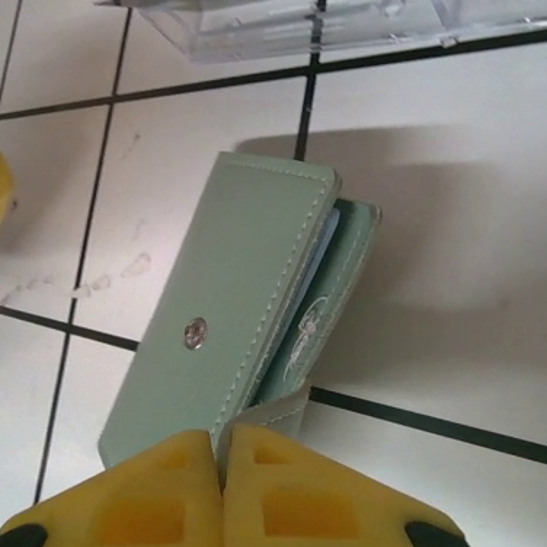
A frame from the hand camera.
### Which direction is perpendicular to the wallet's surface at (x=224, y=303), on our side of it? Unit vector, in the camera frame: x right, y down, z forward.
[-0.68, -0.30, -0.67]

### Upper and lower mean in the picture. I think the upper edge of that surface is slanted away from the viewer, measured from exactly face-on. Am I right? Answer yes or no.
Yes

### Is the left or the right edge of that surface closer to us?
The right edge

